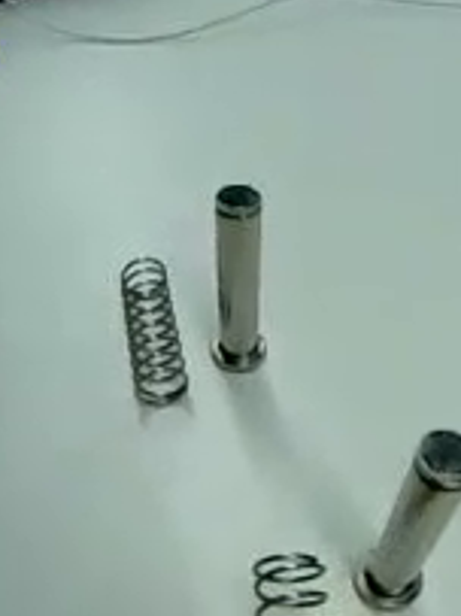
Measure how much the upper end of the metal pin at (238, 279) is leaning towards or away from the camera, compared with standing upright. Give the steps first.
Ends: upper (238, 186); lower (239, 371)
Axis, lower to upper (right, down, forward): x=-0.02, y=-0.71, z=-0.71
Up: x=-0.01, y=-0.72, z=-0.70
Result: 1° towards the camera
